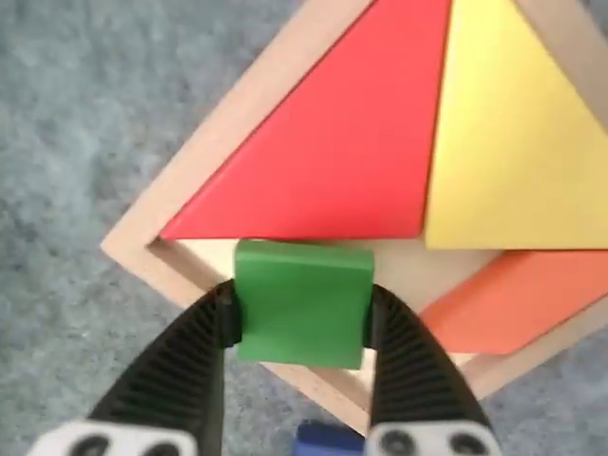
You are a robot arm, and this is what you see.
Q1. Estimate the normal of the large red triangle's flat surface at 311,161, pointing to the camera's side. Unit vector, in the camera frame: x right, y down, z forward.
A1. x=-0.03, y=0.46, z=-0.89

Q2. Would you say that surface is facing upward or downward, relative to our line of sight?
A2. down

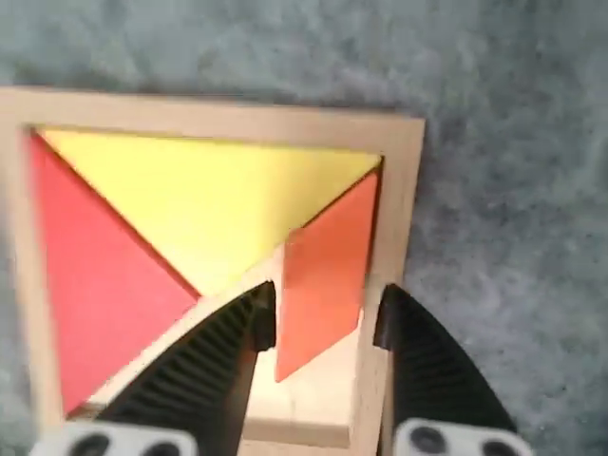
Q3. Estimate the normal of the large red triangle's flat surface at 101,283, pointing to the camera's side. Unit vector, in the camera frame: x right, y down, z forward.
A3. x=-0.08, y=0.29, z=-0.95

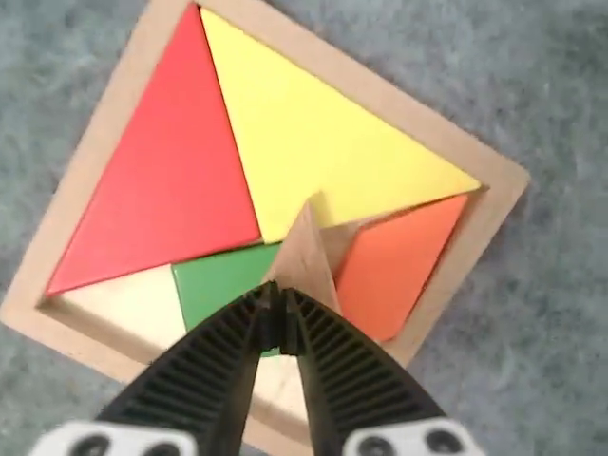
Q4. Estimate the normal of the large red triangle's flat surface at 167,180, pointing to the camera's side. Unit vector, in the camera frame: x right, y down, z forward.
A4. x=0.02, y=0.19, z=-0.98

